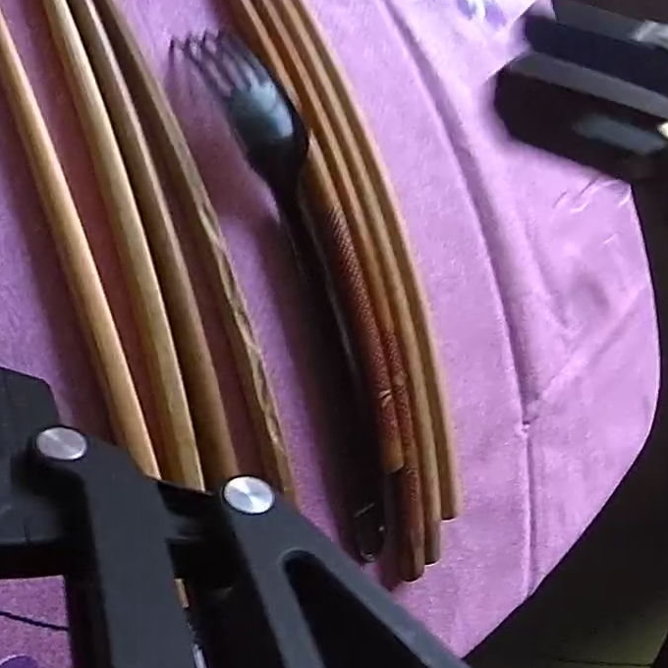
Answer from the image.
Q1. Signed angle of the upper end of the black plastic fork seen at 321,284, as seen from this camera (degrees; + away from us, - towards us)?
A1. -7

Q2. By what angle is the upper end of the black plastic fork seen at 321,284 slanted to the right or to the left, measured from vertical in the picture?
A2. 16° to the left

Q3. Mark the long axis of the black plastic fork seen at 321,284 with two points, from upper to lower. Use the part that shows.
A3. 218,22 and 374,558

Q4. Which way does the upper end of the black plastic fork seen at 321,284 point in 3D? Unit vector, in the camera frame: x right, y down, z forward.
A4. x=-0.30, y=-0.94, z=-0.18

